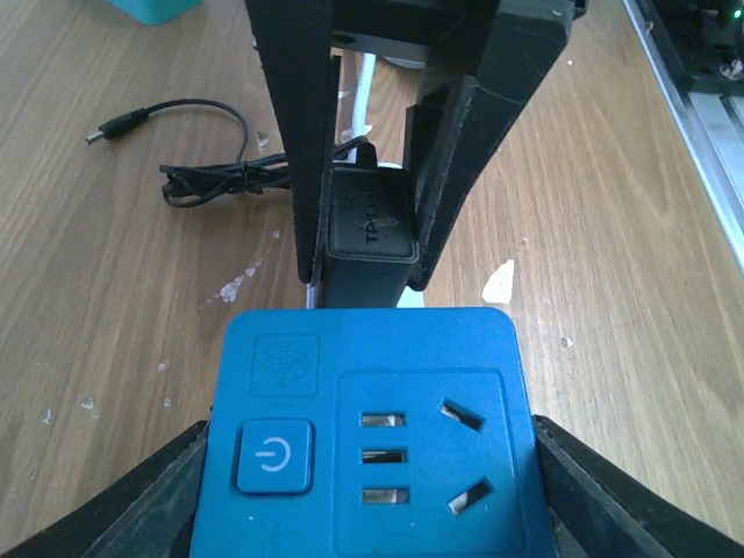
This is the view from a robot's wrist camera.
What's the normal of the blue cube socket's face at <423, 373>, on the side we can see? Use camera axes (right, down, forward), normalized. (0.01, -0.50, -0.87)
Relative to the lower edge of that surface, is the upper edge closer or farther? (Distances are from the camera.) farther
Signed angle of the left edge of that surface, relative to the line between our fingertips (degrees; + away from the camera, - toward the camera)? -1
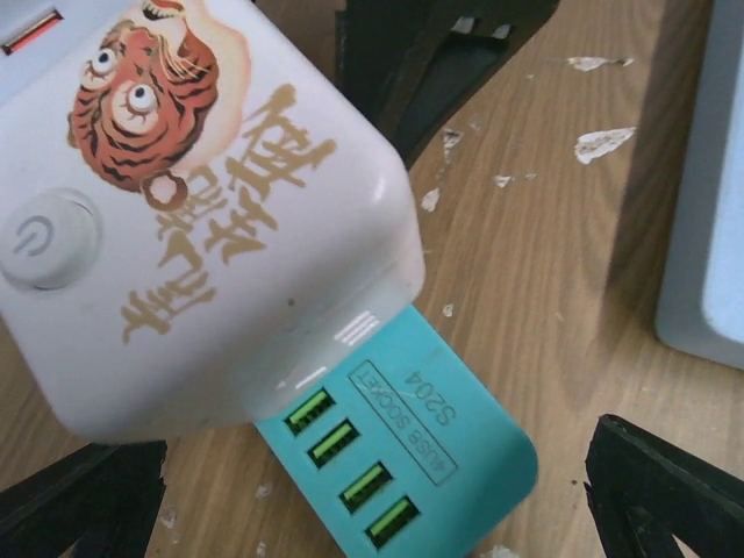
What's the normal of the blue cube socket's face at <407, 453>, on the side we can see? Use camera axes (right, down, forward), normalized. (-0.10, -0.24, -0.97)
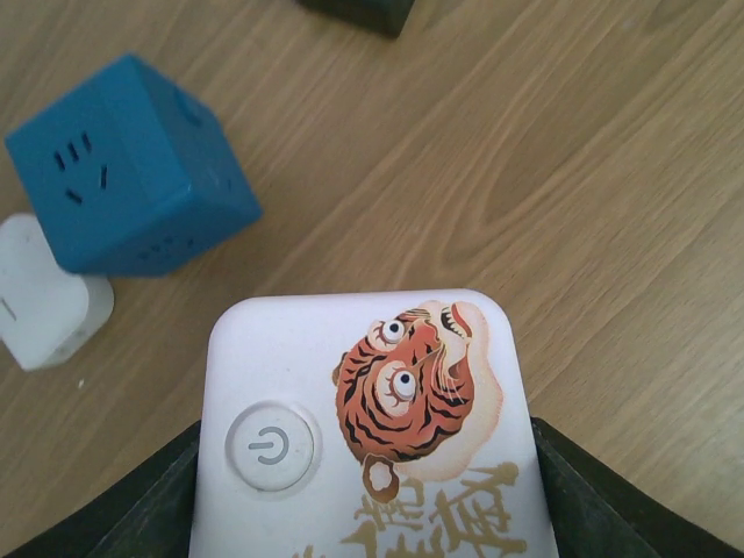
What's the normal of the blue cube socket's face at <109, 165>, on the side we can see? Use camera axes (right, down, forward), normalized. (-0.17, 0.01, -0.99)
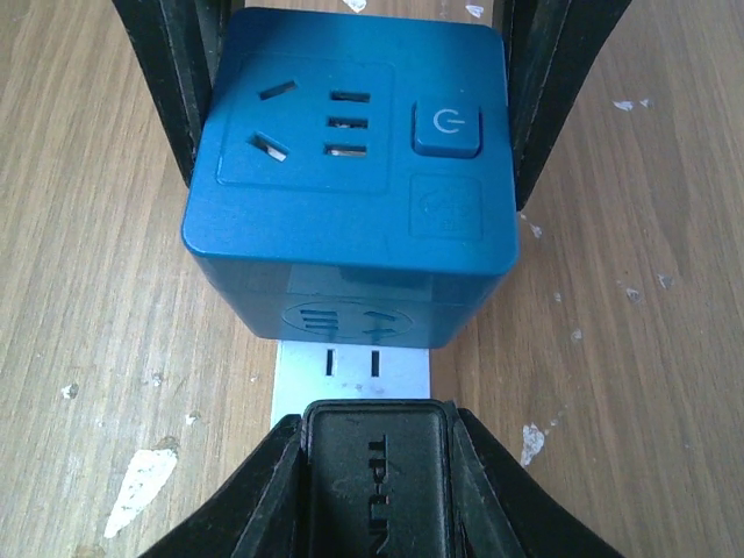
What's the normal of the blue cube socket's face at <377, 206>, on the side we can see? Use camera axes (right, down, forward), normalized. (0.04, -0.35, -0.94)
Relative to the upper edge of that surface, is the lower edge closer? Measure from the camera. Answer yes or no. yes
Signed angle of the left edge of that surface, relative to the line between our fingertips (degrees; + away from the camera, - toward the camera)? -3
